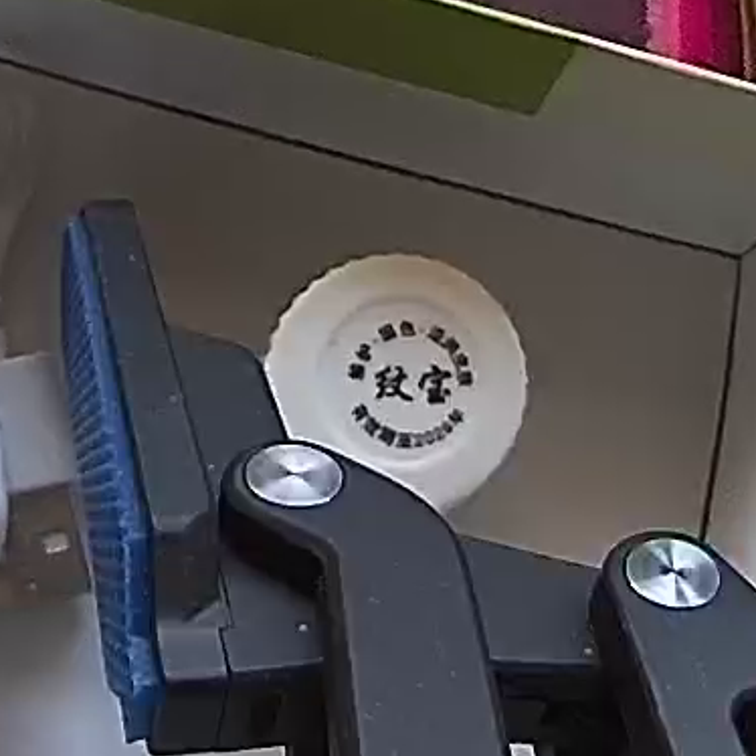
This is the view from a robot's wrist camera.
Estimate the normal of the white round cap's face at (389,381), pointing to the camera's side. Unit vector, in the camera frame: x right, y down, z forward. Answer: [0.20, -0.26, -0.94]
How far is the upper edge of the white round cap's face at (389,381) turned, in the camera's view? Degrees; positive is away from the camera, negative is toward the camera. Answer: 15
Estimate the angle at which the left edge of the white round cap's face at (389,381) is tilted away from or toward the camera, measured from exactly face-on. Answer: Toward the camera by 13 degrees.
